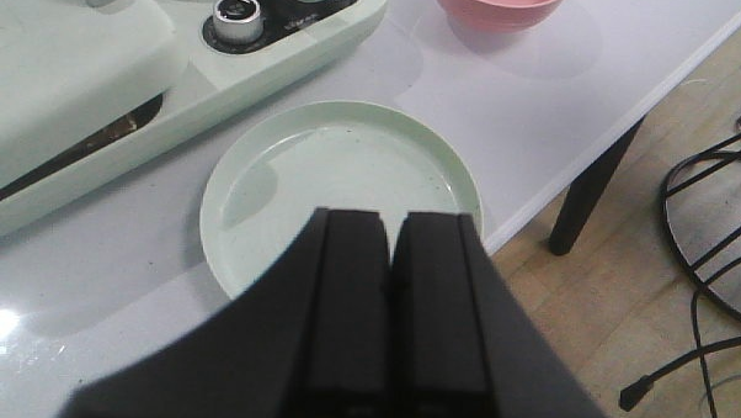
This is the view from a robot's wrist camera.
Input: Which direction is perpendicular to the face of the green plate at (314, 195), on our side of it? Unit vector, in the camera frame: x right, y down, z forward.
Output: [0.10, -0.52, -0.85]
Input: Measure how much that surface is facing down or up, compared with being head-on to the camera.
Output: Up by 32°.
